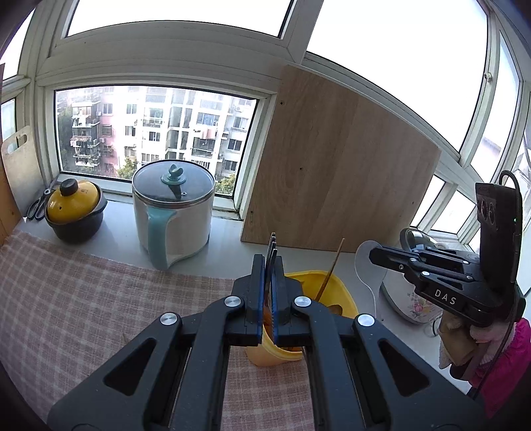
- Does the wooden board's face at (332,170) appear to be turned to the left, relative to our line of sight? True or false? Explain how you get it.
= Normal (right, down, forward): x=0.15, y=0.49, z=-0.86
Result: false
